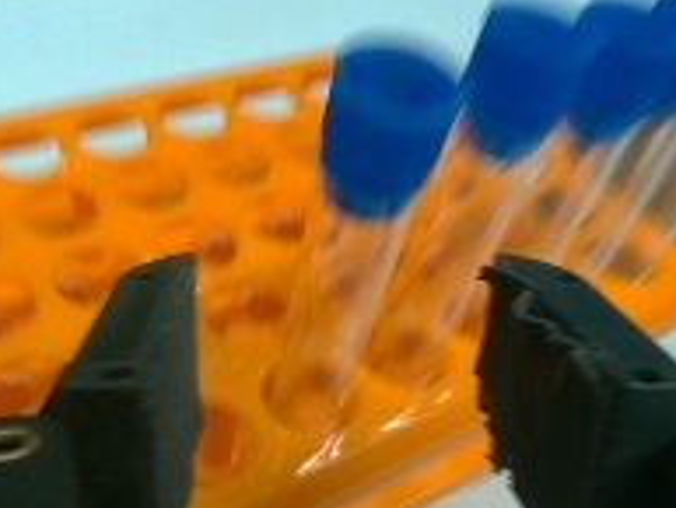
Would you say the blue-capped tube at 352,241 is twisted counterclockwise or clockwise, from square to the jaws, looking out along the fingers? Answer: Clockwise
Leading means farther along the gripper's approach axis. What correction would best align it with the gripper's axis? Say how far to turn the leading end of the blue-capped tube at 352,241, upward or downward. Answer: Turn it upward by 62 degrees
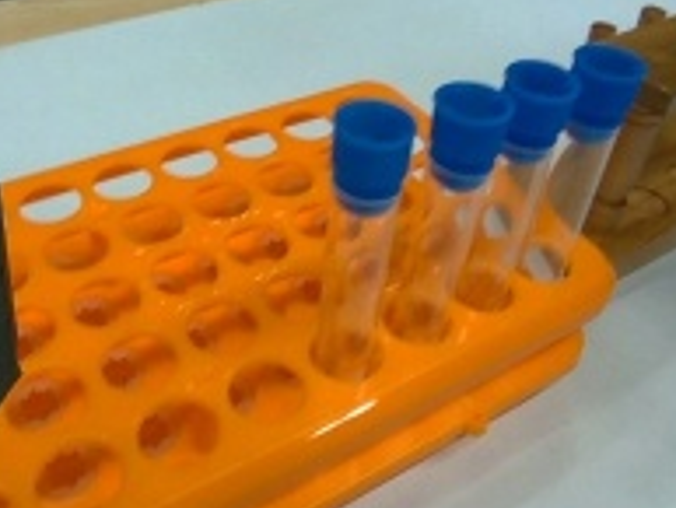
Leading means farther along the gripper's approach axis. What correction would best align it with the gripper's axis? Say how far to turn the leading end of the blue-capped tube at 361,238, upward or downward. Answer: Turn it upward by 66 degrees
